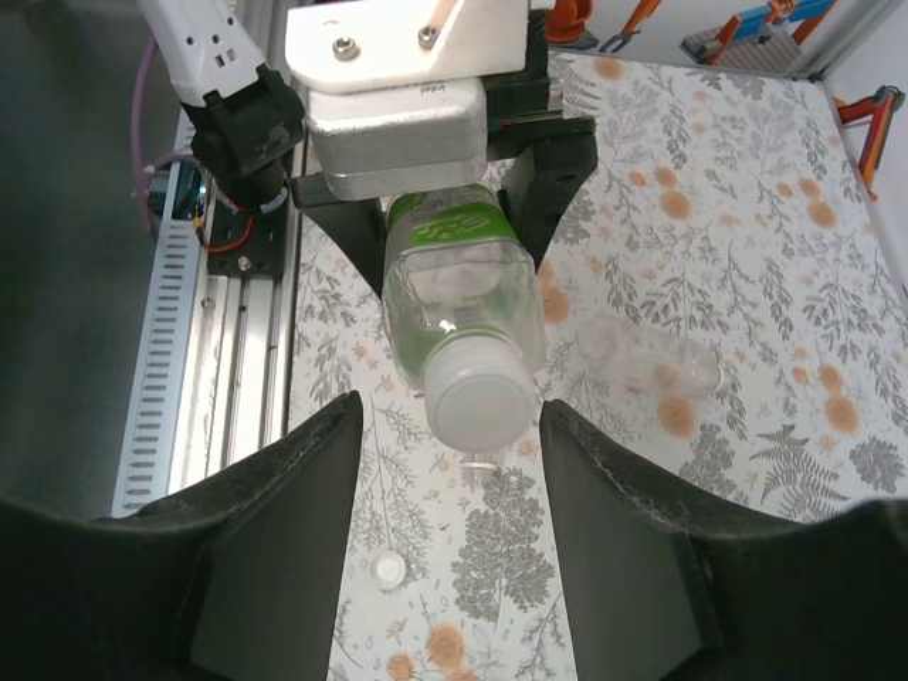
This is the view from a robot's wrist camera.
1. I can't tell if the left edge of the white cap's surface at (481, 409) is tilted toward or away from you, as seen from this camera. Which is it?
Toward me.
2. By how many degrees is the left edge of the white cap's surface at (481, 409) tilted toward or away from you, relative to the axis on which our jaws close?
Toward me by 5°.
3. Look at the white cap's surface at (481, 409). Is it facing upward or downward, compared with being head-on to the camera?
Downward.
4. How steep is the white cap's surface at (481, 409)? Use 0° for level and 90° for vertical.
51°.
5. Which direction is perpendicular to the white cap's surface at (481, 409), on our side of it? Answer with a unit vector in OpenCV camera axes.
[0.08, 0.49, -0.87]
